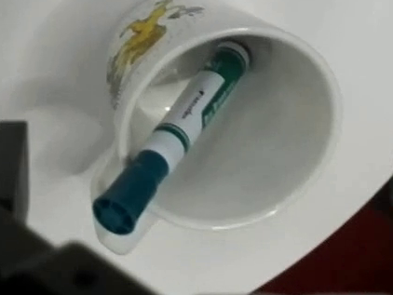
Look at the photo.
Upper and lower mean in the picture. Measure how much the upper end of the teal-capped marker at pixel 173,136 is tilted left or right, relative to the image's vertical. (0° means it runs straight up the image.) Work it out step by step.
Ends: upper 242,44; lower 105,228
Result: 37 degrees right
